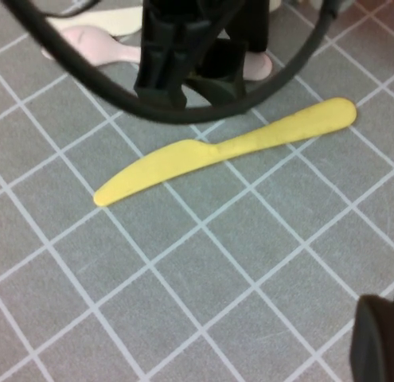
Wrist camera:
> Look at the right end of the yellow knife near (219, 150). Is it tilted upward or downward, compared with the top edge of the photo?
upward
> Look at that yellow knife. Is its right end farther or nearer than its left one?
farther
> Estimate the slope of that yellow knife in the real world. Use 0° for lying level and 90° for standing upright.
1°
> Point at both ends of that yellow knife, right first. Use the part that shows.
(356, 108) and (90, 189)
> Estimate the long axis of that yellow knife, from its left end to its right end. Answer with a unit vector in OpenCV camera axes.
x=0.95, y=-0.30, z=0.08
